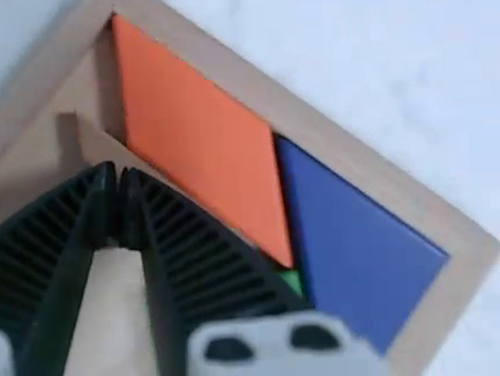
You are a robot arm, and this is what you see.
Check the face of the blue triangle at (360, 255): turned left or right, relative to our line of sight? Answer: Right
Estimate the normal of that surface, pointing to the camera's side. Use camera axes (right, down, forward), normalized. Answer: [0.21, 0.02, -0.98]
